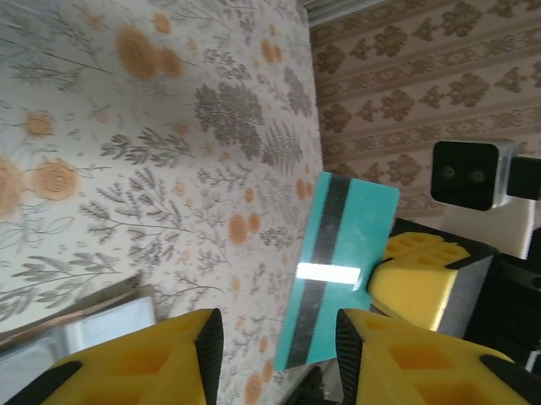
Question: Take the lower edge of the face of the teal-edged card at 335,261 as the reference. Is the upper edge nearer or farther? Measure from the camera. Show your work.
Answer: Normal (right, down, forward): x=0.51, y=0.21, z=-0.83
Result: Nearer.

